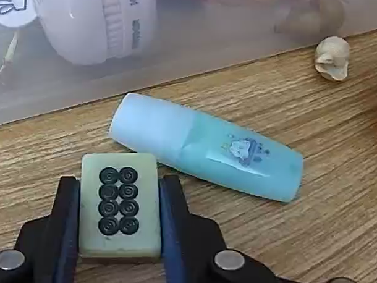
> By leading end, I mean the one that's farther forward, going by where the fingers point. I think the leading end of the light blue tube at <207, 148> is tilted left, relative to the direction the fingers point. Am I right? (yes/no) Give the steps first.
Ends: left <115, 112>; right <299, 183>
Axis, right to left (right, down, forward): x=-0.93, y=-0.36, z=0.03
Fingers: x=-0.18, y=-0.38, z=0.91
Result: yes
